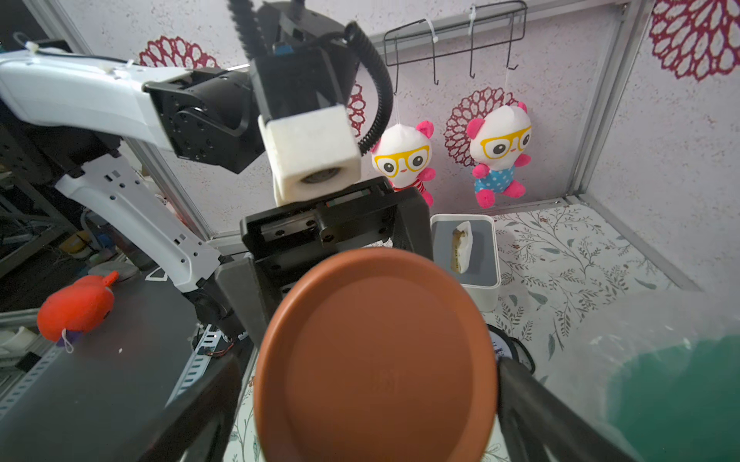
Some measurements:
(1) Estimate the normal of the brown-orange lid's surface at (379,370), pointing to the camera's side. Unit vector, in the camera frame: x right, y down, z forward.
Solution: x=0.06, y=-0.07, z=-1.00
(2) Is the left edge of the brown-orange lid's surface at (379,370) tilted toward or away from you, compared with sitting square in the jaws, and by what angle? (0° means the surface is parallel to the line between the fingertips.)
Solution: 3 deg toward
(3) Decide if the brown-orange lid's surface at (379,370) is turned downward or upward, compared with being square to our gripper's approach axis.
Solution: up
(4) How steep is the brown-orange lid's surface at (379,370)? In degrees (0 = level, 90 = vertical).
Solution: 49 deg
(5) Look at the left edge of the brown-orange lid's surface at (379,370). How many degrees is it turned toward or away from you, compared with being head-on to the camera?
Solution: 6 deg toward
